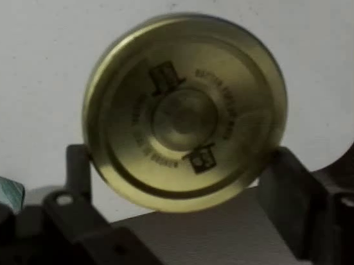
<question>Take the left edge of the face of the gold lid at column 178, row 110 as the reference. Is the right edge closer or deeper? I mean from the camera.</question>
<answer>deeper</answer>
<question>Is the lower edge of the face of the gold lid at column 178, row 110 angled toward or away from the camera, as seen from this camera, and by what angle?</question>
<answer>16 degrees away from the camera</answer>
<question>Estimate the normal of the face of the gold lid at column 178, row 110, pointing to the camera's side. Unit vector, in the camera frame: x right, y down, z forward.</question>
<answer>(0.15, 0.32, -0.93)</answer>
